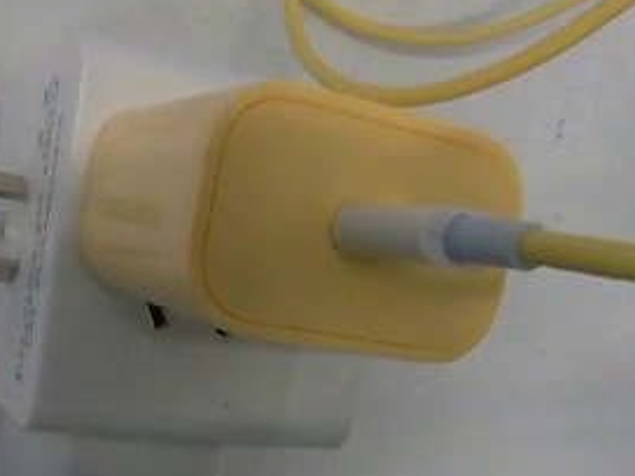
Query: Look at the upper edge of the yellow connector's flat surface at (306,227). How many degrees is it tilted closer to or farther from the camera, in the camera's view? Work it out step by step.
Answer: Normal (right, down, forward): (0.44, 0.06, -0.90)
Result: 3 degrees closer
